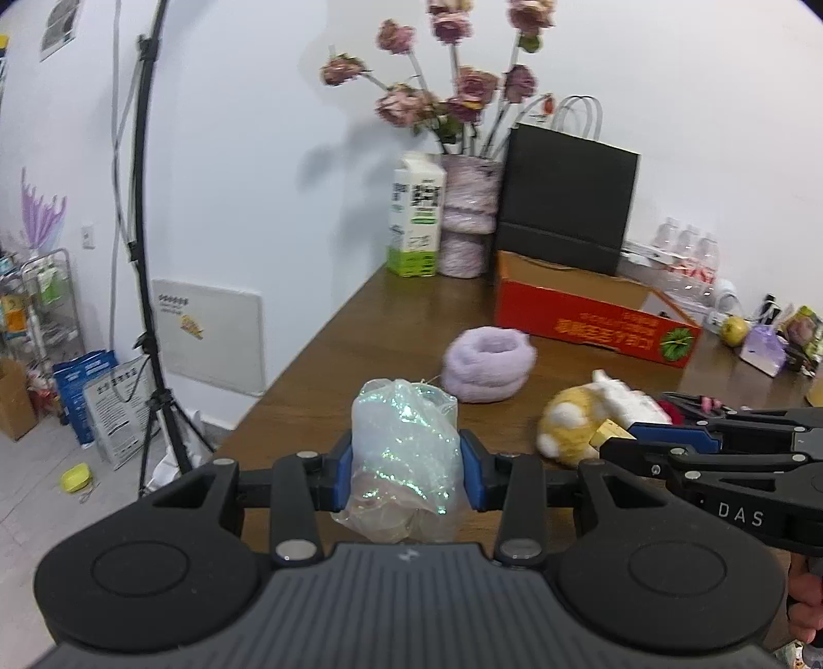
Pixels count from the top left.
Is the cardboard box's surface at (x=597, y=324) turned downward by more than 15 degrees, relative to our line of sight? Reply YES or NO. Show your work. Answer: Normal (right, down, forward): x=-0.20, y=0.42, z=-0.89
Result: YES
